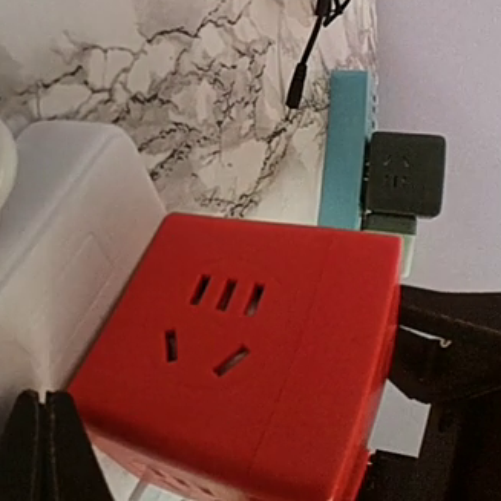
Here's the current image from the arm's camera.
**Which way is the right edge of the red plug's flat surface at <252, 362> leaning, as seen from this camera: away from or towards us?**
towards

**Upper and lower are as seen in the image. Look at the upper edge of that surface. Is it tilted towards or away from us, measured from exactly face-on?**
away

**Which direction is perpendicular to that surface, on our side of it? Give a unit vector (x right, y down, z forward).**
(-0.17, -0.59, -0.79)

